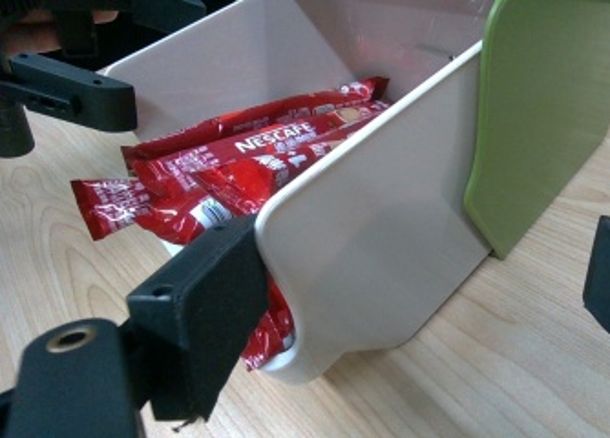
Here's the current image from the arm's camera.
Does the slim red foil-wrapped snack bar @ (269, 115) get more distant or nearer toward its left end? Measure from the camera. nearer
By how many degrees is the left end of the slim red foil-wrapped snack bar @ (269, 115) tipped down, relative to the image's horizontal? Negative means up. 15
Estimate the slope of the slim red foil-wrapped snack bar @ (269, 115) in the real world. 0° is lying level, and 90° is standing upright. 13°
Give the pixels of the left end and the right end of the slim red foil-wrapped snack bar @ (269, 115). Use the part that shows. (134, 151) and (388, 84)
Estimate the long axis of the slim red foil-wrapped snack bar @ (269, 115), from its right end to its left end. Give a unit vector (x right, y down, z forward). x=-0.88, y=0.37, z=-0.30
